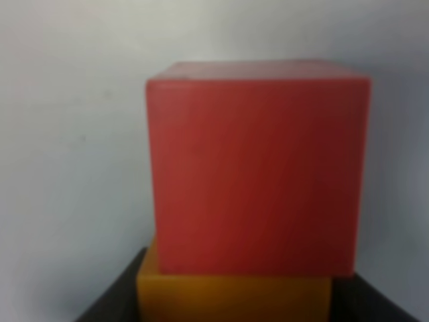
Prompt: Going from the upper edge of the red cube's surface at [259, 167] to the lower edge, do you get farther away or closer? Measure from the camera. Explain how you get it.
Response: Normal (right, down, forward): [-0.04, 0.36, -0.93]
Result: farther away

